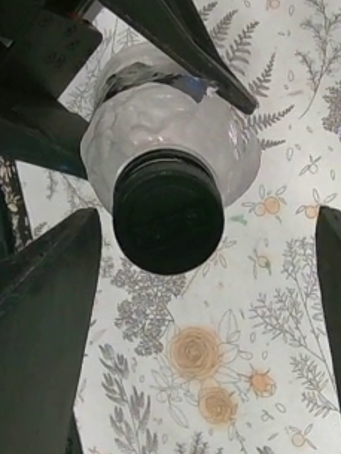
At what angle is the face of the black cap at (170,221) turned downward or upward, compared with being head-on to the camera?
12 degrees downward.

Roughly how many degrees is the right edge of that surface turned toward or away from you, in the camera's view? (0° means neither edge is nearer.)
3 degrees away from me.

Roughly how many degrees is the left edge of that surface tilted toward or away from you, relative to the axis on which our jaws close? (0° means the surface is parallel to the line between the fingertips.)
8 degrees toward me.

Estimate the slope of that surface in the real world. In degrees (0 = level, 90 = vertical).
20 degrees.

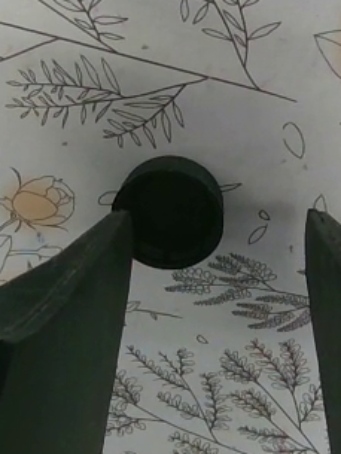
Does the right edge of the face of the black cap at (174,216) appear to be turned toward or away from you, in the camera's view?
Toward me.

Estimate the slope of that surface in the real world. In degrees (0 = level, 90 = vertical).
12 degrees.

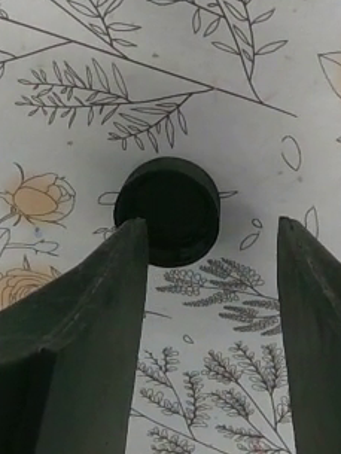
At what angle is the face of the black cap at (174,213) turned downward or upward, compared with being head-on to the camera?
24 degrees downward.

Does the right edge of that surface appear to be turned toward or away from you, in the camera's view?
Toward me.

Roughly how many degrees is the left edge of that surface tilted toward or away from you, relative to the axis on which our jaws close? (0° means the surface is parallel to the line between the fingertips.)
3 degrees away from me.

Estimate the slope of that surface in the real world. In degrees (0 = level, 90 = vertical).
6 degrees.

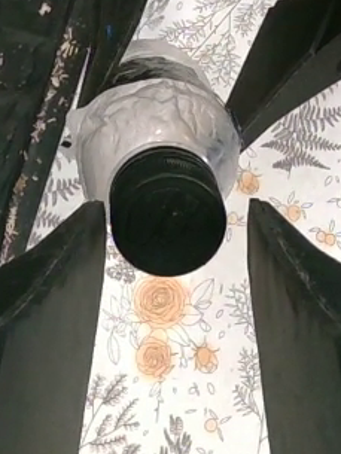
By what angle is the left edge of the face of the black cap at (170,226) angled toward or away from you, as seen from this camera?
6 degrees toward me.

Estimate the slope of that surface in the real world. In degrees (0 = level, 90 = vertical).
31 degrees.

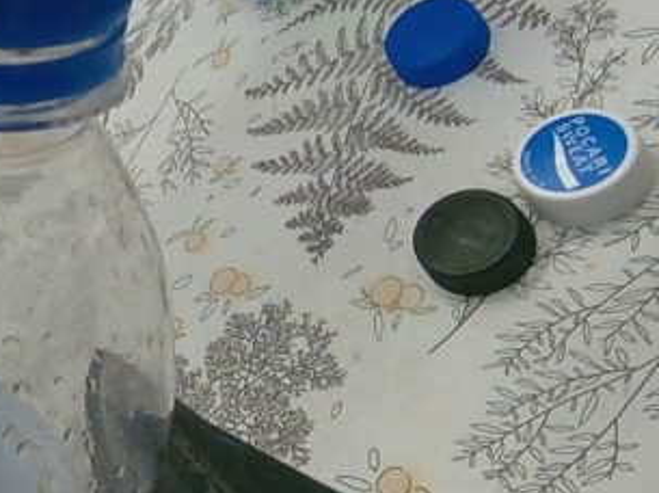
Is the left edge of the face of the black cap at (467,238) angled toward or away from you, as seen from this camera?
Away from me.

